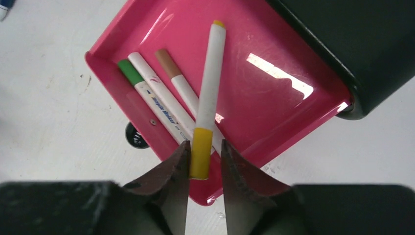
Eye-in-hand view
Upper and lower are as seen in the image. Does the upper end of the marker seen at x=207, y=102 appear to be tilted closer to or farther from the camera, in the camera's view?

Farther.

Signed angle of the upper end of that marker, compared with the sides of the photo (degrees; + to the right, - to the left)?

8

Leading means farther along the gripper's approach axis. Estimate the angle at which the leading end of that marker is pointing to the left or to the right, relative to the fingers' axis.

8 deg right.

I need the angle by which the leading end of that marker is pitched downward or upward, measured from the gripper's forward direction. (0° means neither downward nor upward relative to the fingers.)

19 deg up.

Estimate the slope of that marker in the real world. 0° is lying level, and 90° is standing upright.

20 deg.

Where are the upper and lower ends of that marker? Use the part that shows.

x=219, y=20 and x=196, y=179

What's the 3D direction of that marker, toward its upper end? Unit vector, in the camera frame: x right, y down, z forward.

x=0.13, y=-0.92, z=0.36

